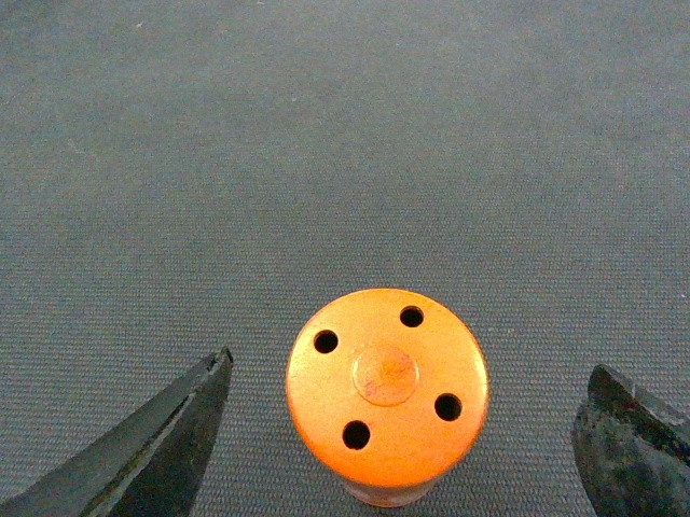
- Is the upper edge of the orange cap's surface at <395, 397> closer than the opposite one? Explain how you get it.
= Normal (right, down, forward): (-0.05, -0.58, -0.82)
Result: No
